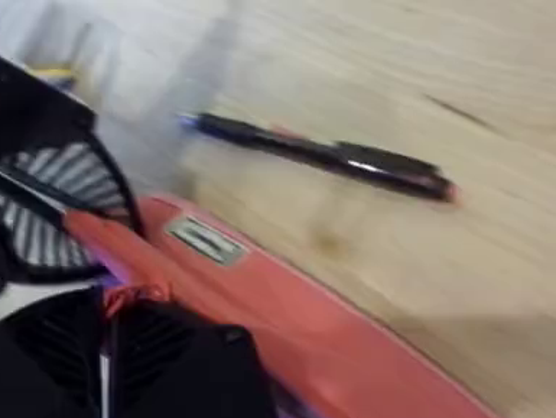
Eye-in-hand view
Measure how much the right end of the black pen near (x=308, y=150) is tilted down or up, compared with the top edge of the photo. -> 15° down
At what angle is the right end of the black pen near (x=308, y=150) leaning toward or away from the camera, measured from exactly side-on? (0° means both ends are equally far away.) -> 11° toward the camera
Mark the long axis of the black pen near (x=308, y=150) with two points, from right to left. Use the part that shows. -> (x=459, y=189) and (x=179, y=117)
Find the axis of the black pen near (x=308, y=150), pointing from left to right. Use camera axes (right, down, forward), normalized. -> (0.93, 0.32, -0.20)
